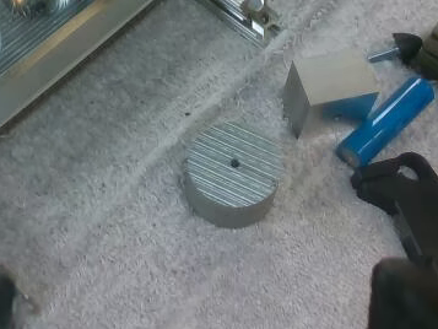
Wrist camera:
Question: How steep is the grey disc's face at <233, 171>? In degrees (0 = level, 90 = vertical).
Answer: 1 deg

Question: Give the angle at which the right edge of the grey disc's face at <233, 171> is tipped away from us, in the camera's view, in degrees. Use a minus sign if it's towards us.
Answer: 6

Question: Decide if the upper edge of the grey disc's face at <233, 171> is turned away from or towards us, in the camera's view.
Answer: away from us

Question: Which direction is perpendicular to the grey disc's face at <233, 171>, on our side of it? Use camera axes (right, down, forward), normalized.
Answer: (0.08, -0.42, -0.90)

